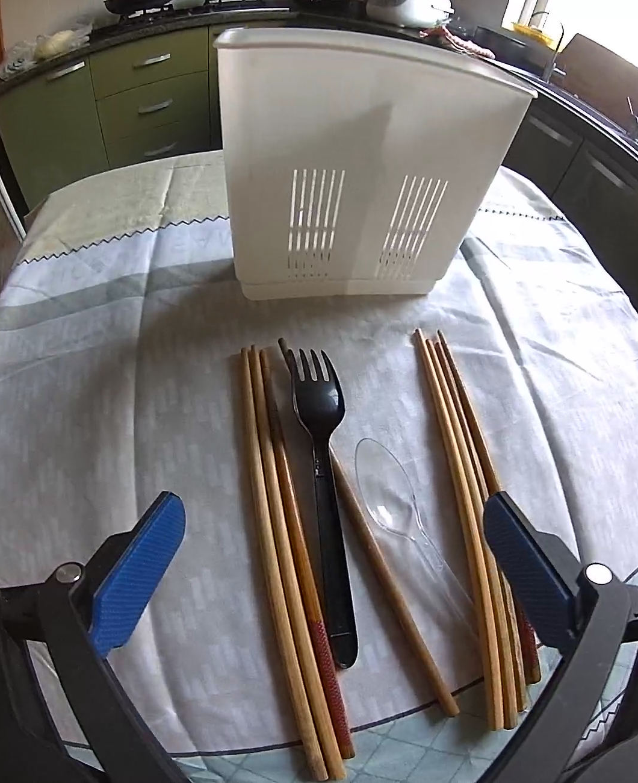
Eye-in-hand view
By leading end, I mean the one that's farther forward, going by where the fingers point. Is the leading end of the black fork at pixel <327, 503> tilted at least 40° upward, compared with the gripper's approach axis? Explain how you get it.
Ends: upper <311, 336>; lower <345, 668>
Axis, lower to upper (right, down, forward): [-0.09, -0.93, 0.36]
Fingers: [0.03, -0.25, 0.97]
Result: yep
